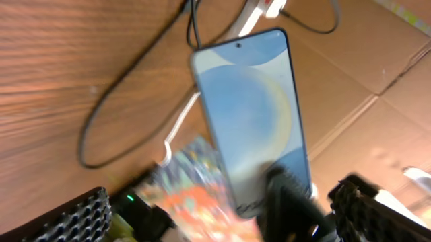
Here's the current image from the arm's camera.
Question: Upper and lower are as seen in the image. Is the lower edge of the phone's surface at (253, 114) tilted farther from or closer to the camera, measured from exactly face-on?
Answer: farther from the camera

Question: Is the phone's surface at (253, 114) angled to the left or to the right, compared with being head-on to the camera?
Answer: to the right

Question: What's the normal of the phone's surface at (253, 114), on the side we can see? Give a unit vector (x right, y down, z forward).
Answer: (0.11, 0.28, -0.95)

